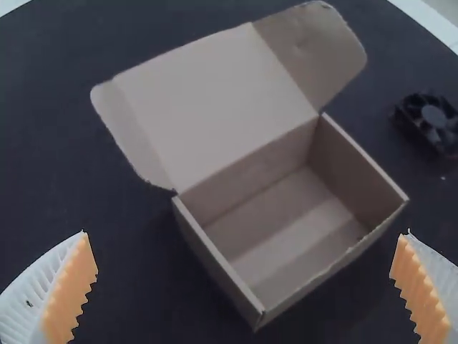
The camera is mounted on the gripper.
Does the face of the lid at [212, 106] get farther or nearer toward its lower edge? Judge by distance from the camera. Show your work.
Normal (right, down, forward): x=0.24, y=-0.27, z=-0.93
Result: nearer
